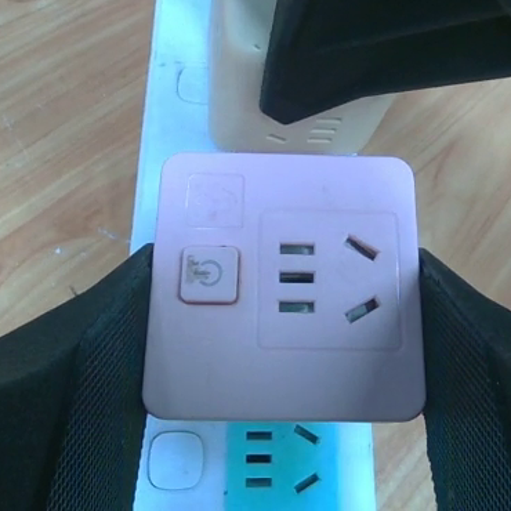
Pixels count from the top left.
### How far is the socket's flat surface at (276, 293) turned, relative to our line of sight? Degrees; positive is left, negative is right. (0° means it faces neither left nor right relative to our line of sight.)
0

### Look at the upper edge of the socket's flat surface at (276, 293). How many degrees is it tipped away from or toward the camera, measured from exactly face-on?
away by 7 deg

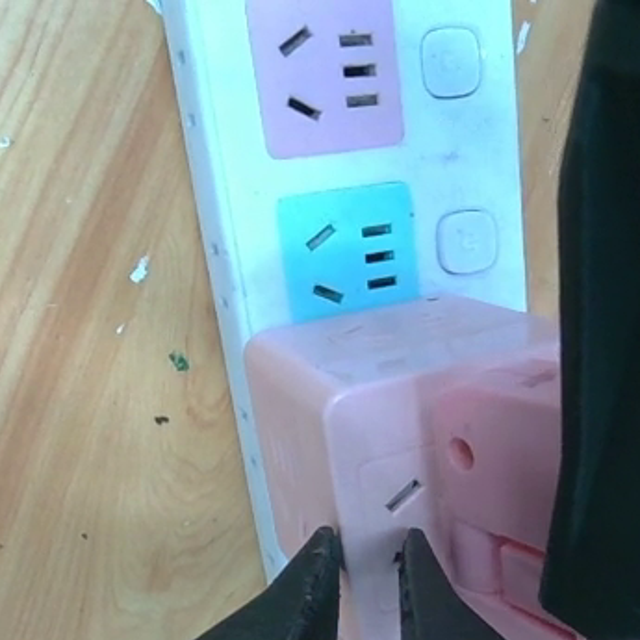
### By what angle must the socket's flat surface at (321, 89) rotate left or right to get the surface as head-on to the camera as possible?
turn it left by 18 deg

